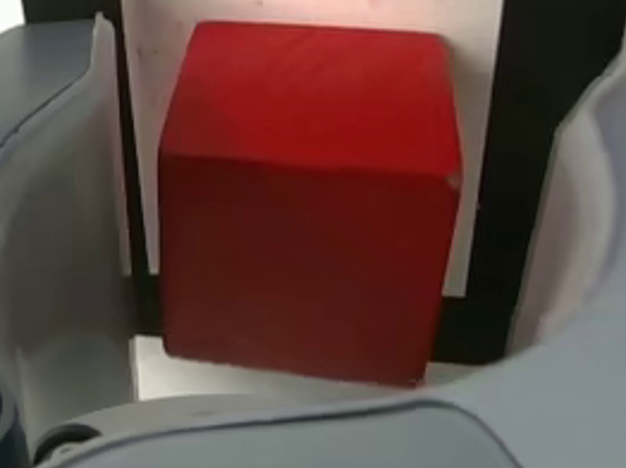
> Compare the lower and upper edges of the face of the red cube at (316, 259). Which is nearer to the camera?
upper
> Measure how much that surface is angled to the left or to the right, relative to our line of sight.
5 degrees left
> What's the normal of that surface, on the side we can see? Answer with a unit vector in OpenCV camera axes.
x=-0.07, y=0.59, z=-0.80
